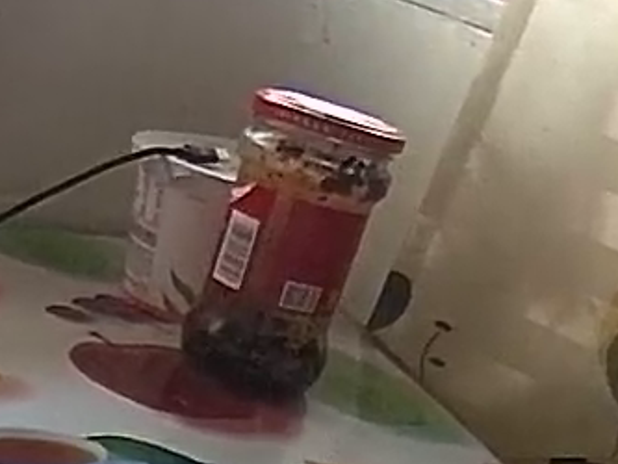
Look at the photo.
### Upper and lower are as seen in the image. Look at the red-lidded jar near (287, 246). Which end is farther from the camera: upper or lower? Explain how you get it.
Ends: lower (238, 390); upper (336, 103)
Axis, upper to lower (right, down, forward): (-0.31, 0.93, 0.19)
Result: The lower end

